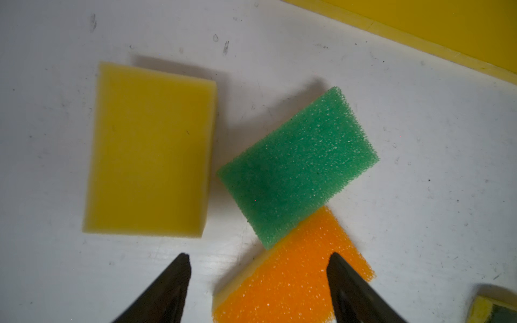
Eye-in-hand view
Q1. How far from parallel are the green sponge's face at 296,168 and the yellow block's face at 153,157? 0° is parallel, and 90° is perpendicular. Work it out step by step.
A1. Normal (right, down, forward): [0.16, 0.05, -0.99]
Other normal: [0.17, 0.05, -0.98]
Result: 1°

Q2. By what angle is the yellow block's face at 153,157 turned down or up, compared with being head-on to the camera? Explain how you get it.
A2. Normal (right, down, forward): [0.17, 0.05, -0.98]
Result: 1° down

